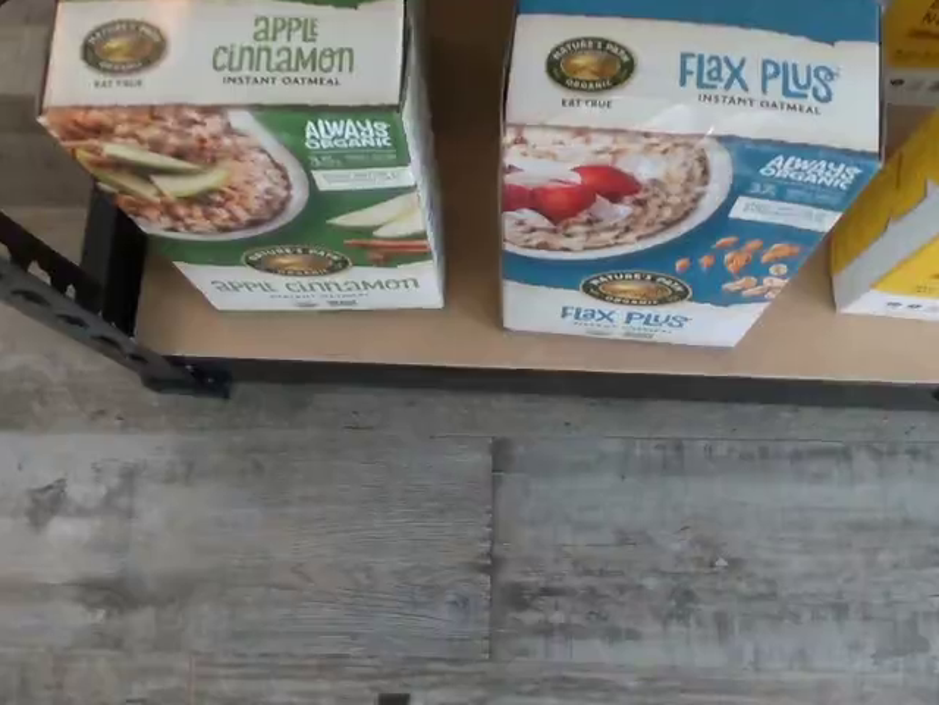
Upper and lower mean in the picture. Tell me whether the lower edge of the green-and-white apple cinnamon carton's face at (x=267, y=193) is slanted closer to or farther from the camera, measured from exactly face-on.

farther from the camera

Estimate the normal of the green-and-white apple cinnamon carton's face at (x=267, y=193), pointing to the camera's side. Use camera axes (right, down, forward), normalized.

[-0.01, 0.95, -0.30]

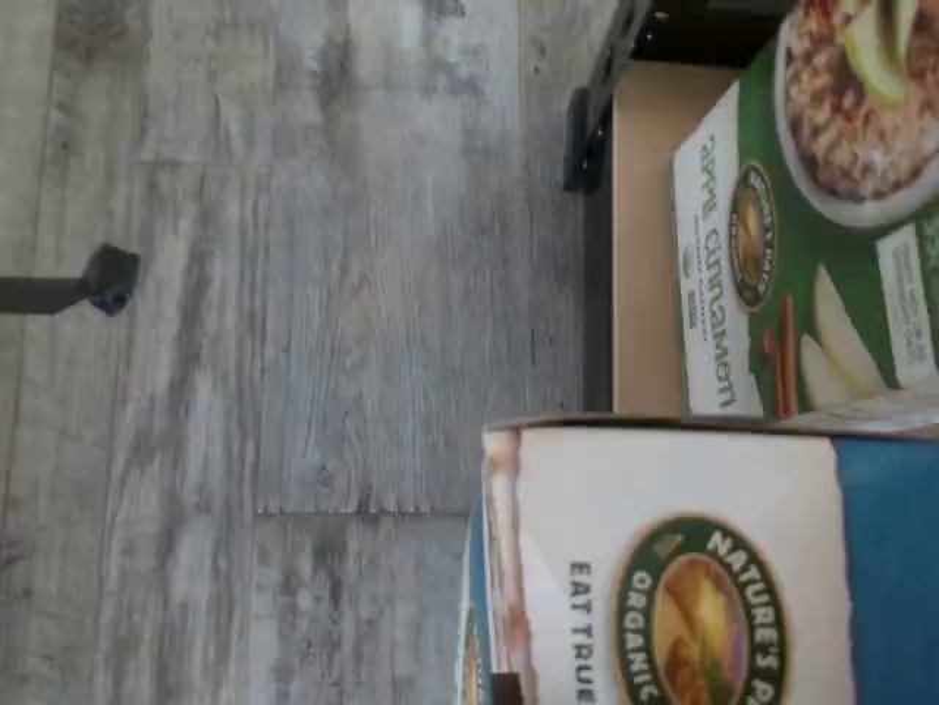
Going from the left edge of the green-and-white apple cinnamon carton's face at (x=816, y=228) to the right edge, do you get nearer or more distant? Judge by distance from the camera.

nearer

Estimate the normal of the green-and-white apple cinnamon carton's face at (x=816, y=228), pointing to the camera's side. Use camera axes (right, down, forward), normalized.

[-0.99, 0.02, -0.11]

